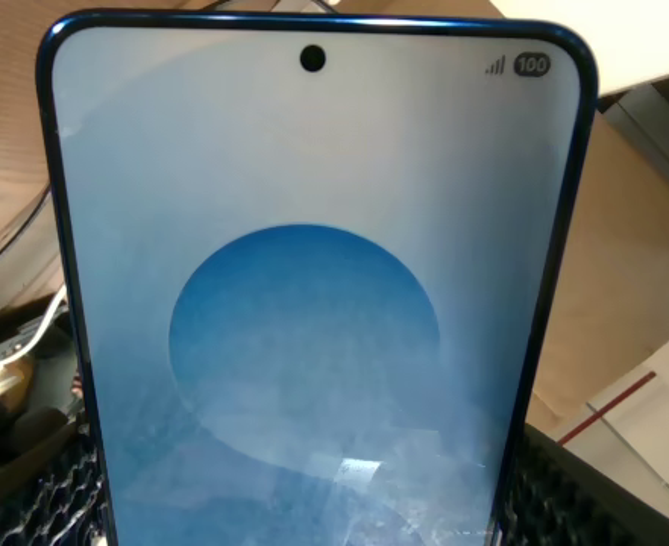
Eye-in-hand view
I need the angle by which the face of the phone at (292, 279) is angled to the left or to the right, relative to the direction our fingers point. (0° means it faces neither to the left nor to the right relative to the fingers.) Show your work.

Normal (right, down, forward): [0.04, 0.33, -0.94]
Fingers: [-0.05, -0.44, 0.90]
Result: Left by 1°

